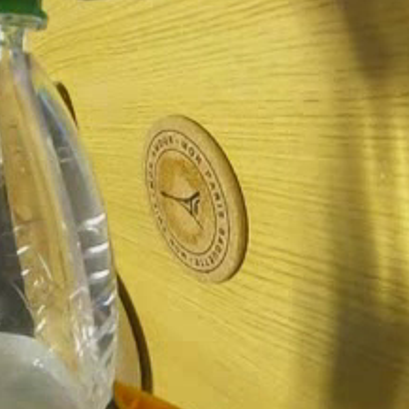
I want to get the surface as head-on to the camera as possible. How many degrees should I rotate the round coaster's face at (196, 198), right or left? turn it right by 63 deg
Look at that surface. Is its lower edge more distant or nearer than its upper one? more distant
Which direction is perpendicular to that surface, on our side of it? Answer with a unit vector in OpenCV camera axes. x=-0.86, y=0.23, z=-0.45
